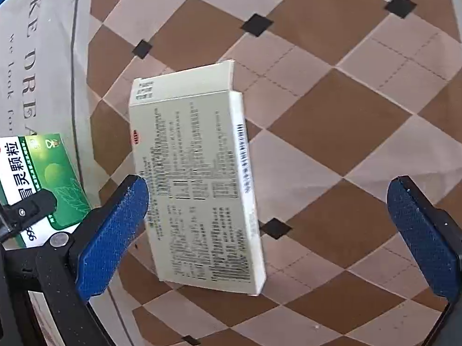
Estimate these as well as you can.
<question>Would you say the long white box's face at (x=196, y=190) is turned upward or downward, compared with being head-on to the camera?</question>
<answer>down</answer>
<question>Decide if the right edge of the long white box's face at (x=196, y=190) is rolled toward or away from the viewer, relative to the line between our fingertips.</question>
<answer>toward</answer>
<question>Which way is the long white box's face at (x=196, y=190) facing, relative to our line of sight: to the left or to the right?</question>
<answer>left</answer>
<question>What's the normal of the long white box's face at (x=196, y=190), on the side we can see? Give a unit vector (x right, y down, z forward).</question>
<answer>(-0.36, 0.21, -0.91)</answer>
